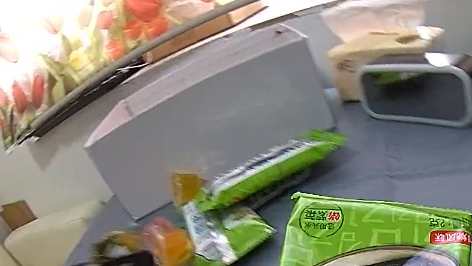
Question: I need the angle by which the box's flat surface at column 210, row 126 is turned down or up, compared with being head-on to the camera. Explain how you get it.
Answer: Normal (right, down, forward): (0.05, 0.34, -0.94)
Result: 19° down.

